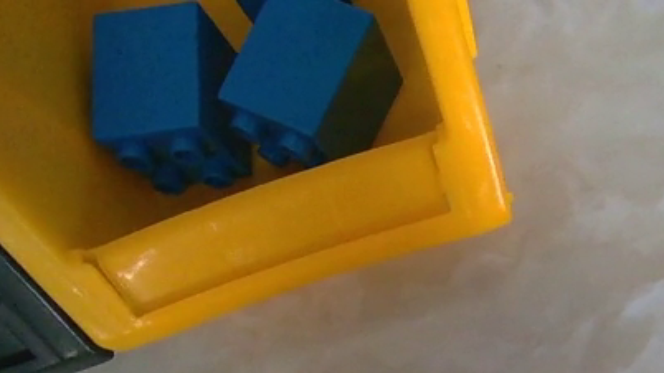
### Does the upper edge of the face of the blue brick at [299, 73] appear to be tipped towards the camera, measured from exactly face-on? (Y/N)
N

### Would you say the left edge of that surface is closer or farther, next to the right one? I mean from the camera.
farther

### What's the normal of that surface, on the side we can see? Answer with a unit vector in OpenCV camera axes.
x=-0.31, y=-0.40, z=-0.86

